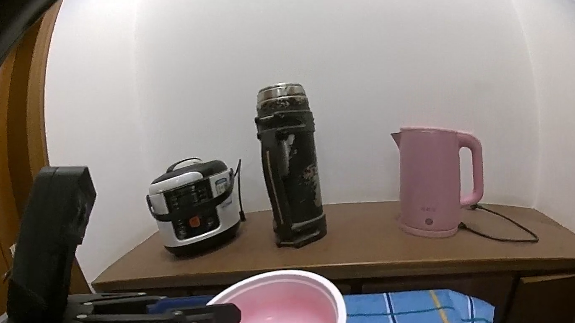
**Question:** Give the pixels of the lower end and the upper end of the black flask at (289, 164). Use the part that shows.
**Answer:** (300, 247) and (279, 83)

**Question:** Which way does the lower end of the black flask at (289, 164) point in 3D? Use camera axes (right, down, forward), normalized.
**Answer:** x=0.13, y=0.99, z=0.03

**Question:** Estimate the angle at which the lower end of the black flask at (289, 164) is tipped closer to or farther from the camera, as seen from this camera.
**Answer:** Farther from the camera by 3°.

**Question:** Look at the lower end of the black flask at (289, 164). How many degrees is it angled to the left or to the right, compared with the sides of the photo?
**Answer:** To the right by 7°.

